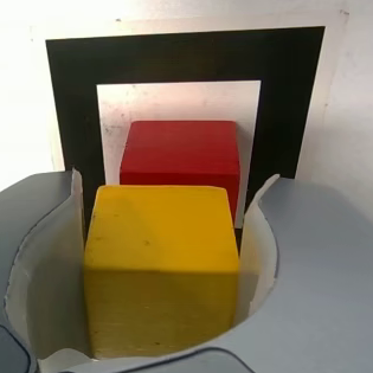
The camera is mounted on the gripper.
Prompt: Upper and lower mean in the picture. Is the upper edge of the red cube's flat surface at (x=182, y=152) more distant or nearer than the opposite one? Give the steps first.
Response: Normal (right, down, forward): [0.04, -0.84, -0.54]
Result: more distant

